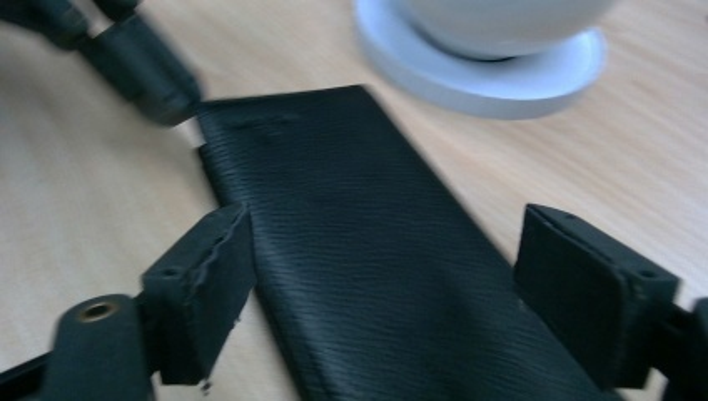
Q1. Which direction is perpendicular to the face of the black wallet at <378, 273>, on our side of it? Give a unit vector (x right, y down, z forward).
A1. (0.12, -0.53, -0.84)

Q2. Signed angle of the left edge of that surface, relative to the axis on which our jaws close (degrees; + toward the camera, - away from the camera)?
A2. 6

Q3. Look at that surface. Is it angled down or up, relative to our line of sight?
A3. Up

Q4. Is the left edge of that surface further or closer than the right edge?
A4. Closer

